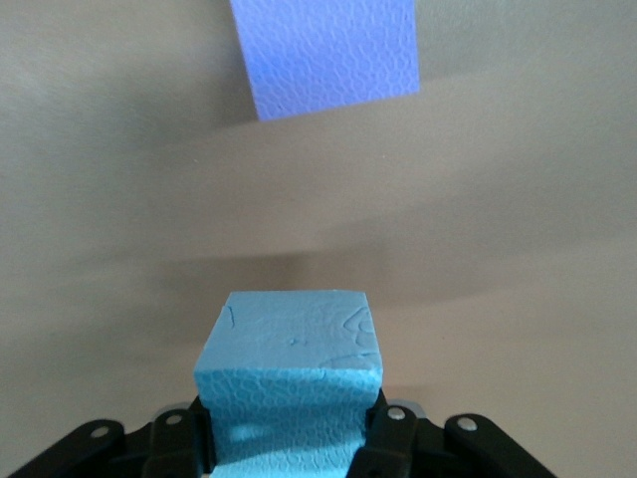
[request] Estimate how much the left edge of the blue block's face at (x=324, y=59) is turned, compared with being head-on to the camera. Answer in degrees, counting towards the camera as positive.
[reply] 3
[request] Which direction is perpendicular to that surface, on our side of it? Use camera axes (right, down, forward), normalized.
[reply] [0.03, 0.45, -0.89]
